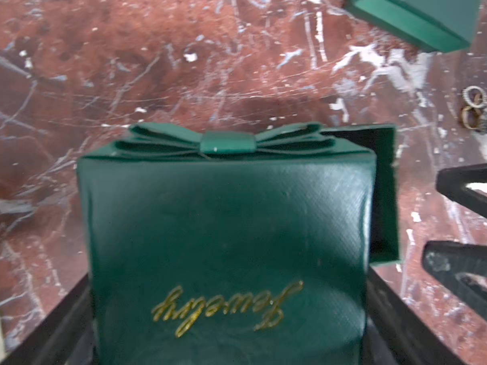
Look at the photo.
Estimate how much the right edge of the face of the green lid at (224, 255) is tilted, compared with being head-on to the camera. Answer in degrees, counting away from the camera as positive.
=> 0
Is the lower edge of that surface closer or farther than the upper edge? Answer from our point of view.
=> farther
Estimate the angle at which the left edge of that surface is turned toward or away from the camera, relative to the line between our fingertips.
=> toward the camera by 3 degrees
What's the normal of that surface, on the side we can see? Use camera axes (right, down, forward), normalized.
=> (0.07, 0.32, -0.94)
